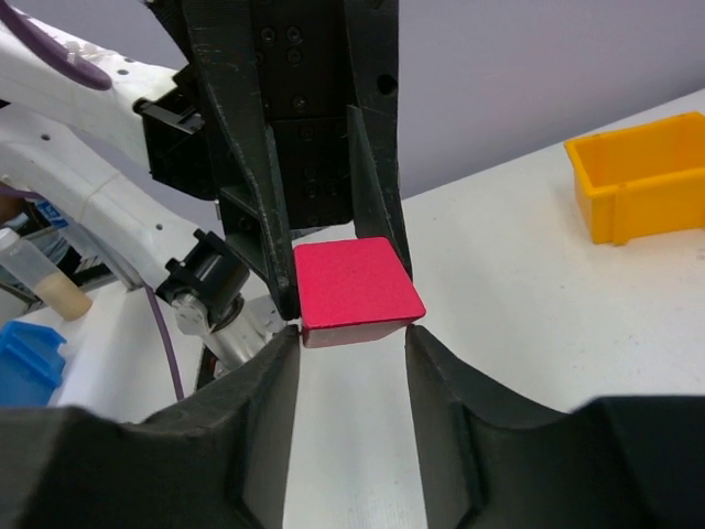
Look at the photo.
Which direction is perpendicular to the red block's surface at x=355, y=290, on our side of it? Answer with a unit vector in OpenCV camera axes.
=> (0.05, -0.72, -0.69)
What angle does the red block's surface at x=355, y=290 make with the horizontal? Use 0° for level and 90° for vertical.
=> 23 degrees.
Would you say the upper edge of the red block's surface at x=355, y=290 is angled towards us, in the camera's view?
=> No.
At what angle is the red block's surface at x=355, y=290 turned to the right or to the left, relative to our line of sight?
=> 4 degrees to the right.
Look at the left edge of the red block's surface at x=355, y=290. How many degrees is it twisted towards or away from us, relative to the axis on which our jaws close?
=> 4 degrees towards us.
